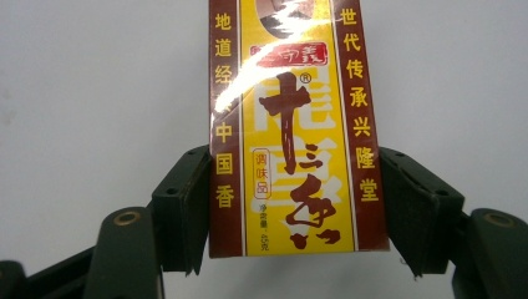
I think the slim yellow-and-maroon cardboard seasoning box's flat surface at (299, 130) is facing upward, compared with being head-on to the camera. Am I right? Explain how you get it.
Normal (right, down, forward): x=-0.02, y=-0.20, z=-0.98
Result: yes
